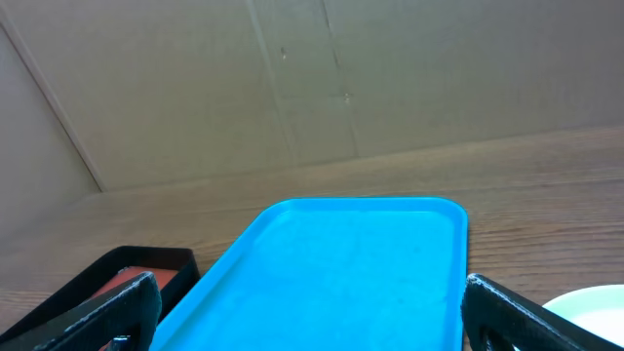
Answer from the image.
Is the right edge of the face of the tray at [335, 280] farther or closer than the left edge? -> closer
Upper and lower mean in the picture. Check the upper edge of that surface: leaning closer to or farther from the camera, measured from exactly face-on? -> farther from the camera
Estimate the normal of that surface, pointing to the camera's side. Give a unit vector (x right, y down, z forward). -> (-0.28, -0.86, -0.42)
